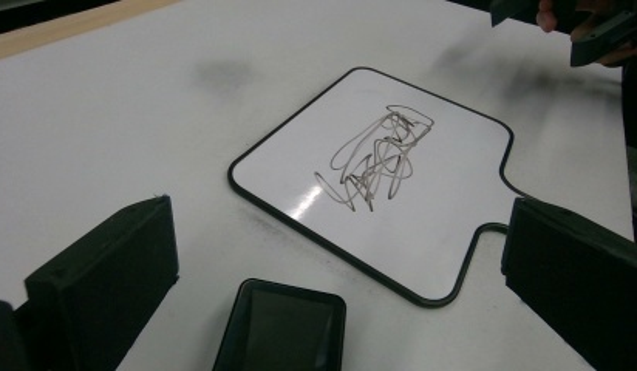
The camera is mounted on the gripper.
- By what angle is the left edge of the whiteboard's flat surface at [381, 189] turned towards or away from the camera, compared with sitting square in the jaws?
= 5° towards.
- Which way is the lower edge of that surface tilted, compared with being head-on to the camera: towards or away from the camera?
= Towards.
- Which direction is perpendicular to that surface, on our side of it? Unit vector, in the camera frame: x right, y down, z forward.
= x=0.11, y=-0.66, z=-0.74
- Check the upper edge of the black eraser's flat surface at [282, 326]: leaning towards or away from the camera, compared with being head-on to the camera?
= Away.
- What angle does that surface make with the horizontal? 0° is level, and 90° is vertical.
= 1°.
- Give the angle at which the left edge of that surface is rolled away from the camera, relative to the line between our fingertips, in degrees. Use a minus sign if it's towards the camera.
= -6
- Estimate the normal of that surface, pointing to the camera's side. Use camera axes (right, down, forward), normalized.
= x=0.13, y=-0.66, z=-0.74
